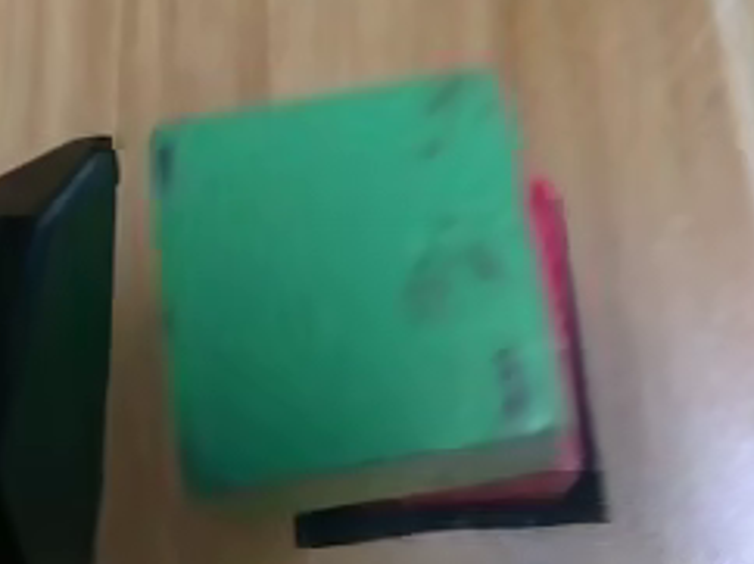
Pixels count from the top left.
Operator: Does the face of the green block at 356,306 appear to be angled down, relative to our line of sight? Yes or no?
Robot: no
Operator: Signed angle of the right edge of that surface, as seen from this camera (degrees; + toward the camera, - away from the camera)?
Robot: 5
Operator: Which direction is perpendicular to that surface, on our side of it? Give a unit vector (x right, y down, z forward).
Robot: (-0.06, -0.24, -0.97)
